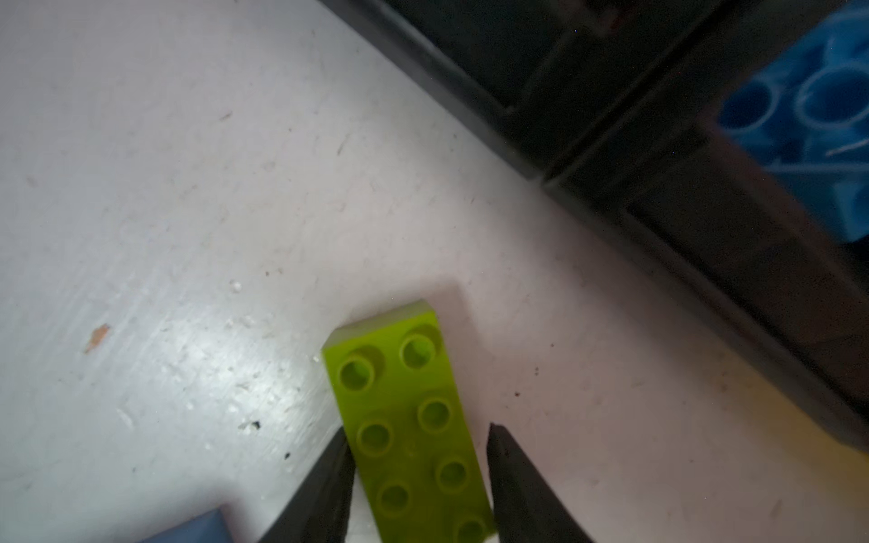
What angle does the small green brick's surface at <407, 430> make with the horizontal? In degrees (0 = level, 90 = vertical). 2°
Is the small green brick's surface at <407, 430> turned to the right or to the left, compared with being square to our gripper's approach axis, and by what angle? 4° right
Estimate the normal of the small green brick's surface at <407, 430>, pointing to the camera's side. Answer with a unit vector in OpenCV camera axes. (0.13, 0.04, -0.99)
